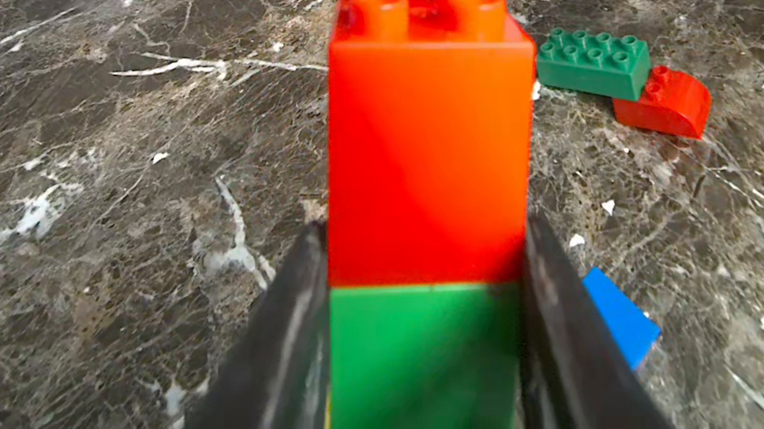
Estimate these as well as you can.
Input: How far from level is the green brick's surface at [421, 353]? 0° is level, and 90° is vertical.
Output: 60°
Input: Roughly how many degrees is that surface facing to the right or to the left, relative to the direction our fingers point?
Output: 0°
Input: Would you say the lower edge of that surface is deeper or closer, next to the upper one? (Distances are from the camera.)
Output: Deeper
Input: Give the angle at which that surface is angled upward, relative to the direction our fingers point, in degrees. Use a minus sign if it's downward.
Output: 22
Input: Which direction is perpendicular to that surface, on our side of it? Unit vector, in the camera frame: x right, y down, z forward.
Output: [-0.05, 0.51, -0.86]
